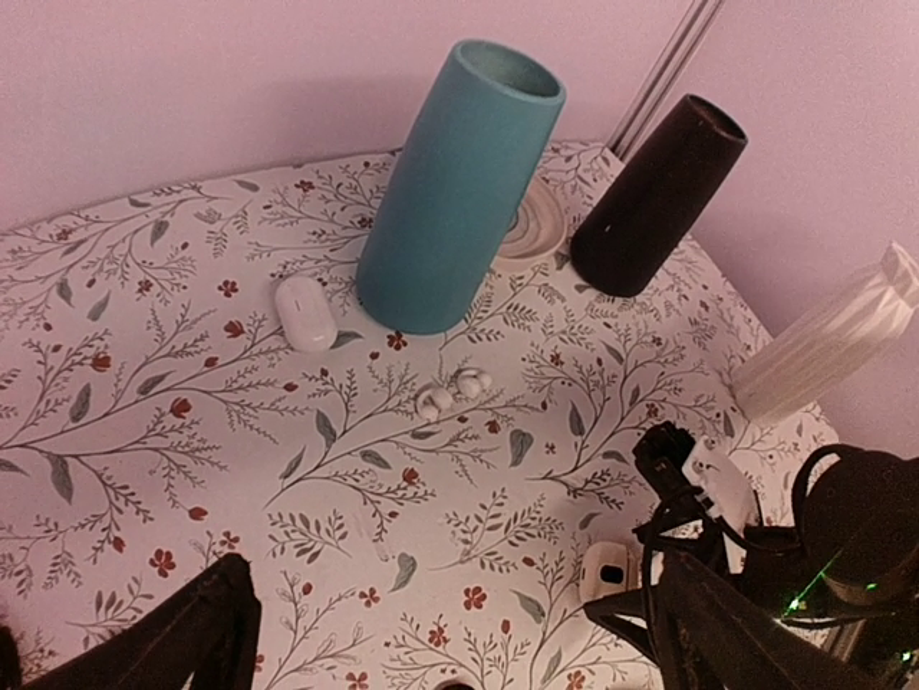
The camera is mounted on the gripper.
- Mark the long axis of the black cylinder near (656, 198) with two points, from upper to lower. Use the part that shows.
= (721, 110) and (589, 283)
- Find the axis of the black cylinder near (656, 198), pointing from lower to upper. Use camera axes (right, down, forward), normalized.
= [0.34, -0.56, -0.75]
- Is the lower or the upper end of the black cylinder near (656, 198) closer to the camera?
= the upper end
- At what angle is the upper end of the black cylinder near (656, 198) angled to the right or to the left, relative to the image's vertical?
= to the right by 37 degrees
